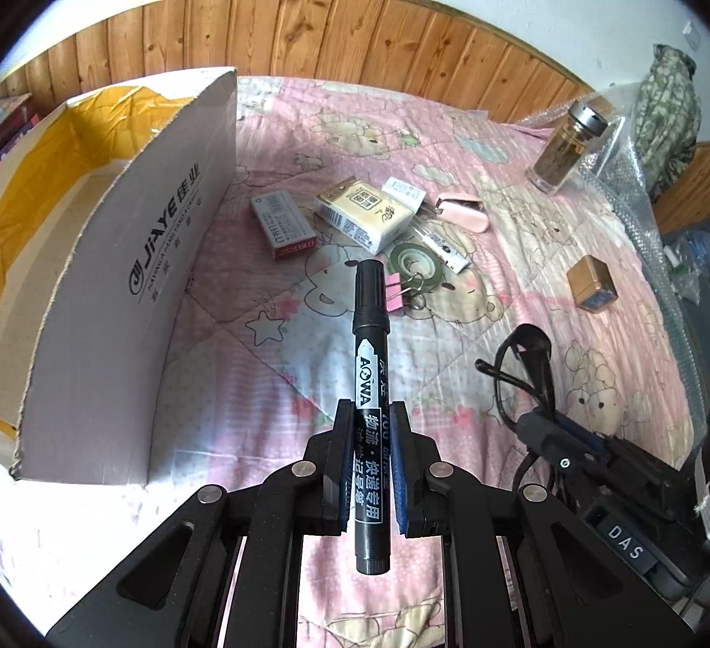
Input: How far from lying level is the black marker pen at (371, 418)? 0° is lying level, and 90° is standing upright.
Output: 2°
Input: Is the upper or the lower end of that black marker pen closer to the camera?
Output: lower
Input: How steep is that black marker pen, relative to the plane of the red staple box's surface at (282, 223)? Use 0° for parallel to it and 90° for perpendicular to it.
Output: 1°
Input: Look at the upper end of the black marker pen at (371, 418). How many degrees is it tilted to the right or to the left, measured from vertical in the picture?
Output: 0°
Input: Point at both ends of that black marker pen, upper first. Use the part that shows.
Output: (371, 258) and (371, 575)
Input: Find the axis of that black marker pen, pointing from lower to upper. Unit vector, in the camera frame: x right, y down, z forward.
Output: x=0.02, y=-0.90, z=0.44
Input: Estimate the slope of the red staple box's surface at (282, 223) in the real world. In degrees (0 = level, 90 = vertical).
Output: 2°
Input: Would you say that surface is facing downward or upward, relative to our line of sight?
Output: up
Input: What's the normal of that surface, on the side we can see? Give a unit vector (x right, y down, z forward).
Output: x=0.16, y=-0.45, z=-0.88
